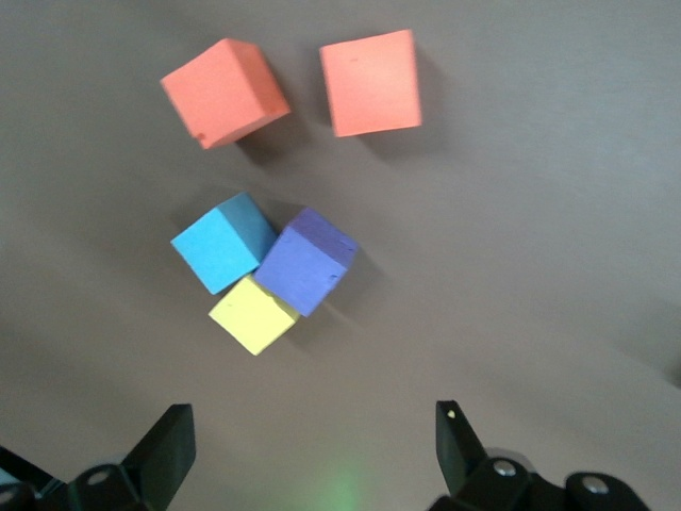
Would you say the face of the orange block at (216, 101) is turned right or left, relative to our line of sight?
Left
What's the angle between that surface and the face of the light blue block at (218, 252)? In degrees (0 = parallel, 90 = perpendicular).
1°
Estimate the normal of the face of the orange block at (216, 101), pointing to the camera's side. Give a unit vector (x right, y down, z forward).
(-0.18, 0.35, -0.92)
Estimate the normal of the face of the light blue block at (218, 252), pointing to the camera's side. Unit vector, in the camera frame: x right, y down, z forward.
(-0.19, 0.33, -0.92)
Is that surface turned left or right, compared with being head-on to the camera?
Left
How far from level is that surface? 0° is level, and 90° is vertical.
1°
